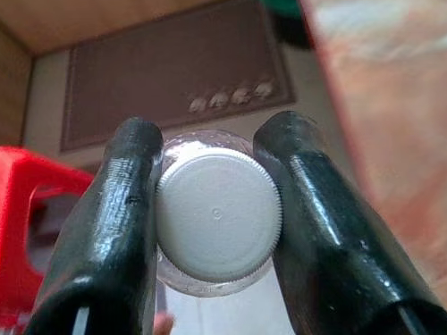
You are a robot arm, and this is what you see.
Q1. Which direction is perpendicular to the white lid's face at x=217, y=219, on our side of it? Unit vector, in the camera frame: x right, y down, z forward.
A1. x=0.01, y=-0.02, z=-1.00

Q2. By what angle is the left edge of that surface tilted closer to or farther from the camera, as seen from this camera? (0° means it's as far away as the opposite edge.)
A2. 0 deg

